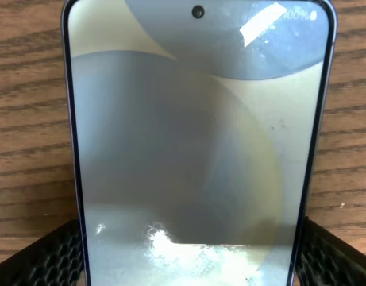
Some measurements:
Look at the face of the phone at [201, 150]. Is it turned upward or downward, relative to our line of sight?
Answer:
down
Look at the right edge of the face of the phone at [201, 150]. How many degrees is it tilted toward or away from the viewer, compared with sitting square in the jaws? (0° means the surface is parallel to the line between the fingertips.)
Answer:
toward by 2°
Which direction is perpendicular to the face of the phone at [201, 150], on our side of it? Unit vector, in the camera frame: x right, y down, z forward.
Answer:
x=-0.04, y=0.26, z=-0.96
